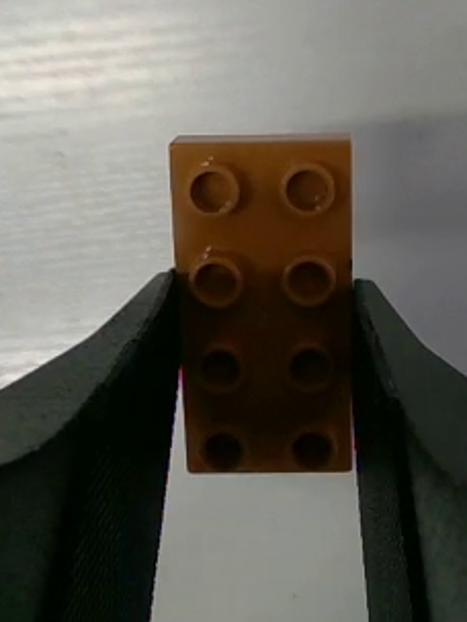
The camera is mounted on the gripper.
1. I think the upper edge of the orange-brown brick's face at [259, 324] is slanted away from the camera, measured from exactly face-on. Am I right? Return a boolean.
False
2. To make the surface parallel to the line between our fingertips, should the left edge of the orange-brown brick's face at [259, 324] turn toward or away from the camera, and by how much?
Turn it toward the camera by 4°.
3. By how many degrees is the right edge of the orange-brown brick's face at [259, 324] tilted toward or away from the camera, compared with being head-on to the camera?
Toward the camera by 8°.
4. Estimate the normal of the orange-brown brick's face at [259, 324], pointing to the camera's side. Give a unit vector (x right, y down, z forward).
x=-0.15, y=0.30, z=-0.94
